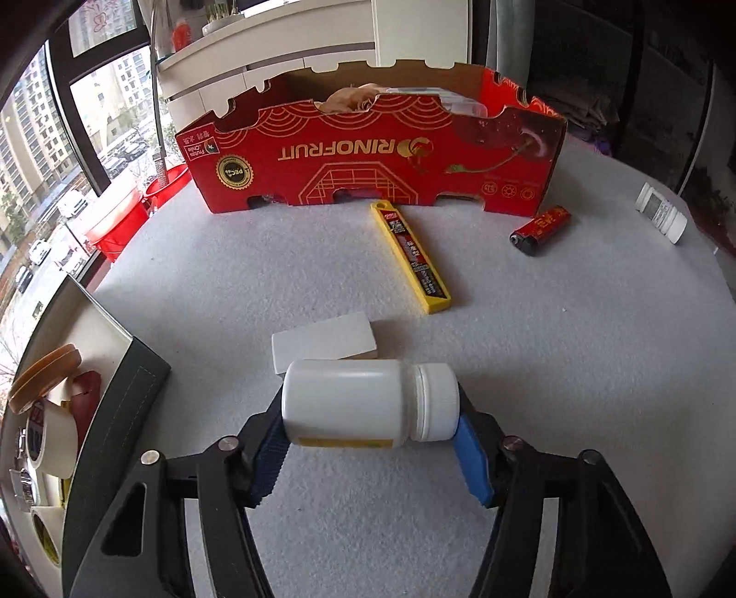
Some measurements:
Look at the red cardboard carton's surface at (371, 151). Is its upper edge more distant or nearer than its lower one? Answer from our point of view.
nearer

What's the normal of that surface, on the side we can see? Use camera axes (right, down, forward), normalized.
(-0.12, 0.82, -0.55)

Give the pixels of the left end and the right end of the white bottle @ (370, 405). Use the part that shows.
(282, 402) and (459, 401)

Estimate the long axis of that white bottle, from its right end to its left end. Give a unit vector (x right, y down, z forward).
(-1.00, -0.01, -0.04)

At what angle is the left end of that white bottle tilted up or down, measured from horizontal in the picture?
0 degrees

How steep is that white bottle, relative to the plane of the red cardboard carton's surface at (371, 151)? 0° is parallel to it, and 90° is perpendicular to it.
8 degrees

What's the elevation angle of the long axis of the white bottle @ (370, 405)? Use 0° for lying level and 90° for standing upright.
7 degrees

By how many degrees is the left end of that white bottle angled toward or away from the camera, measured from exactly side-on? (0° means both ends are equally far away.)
3 degrees toward the camera

